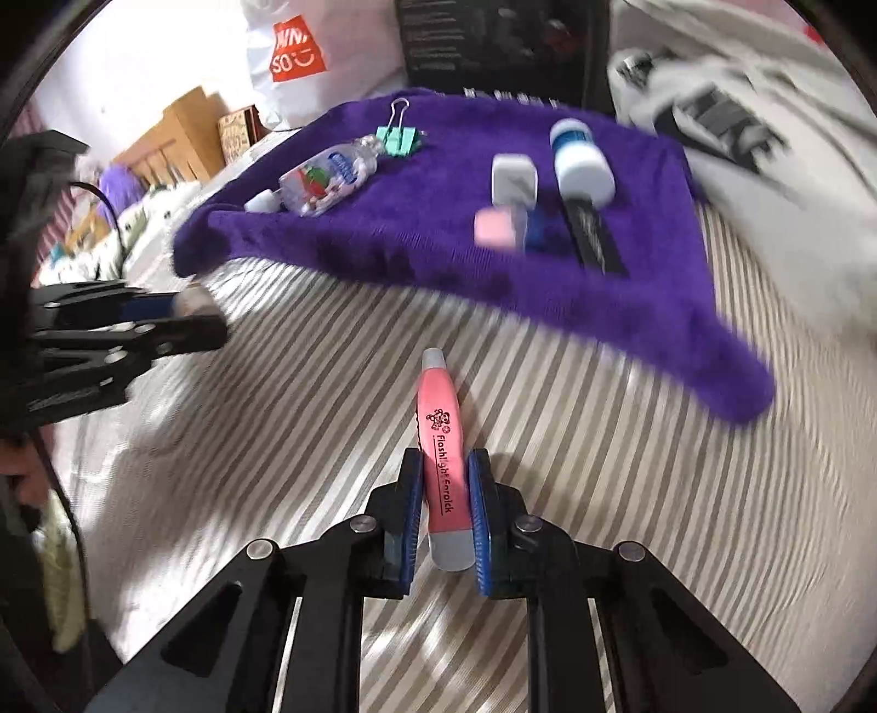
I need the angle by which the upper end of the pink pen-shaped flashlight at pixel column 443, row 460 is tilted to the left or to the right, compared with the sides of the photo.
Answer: 6° left
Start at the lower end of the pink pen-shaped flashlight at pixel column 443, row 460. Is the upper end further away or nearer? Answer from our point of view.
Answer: further away
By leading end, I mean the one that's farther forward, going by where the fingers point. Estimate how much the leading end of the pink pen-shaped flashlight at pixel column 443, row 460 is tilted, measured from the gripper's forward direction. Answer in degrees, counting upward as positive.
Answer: 45
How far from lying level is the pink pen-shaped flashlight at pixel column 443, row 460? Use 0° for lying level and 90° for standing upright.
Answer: 2°
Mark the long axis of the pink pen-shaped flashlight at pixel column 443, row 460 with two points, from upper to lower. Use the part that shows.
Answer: column 432, row 348 and column 455, row 571
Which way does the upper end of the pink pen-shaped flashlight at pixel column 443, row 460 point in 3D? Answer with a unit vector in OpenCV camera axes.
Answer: x=-0.09, y=-0.84, z=0.54
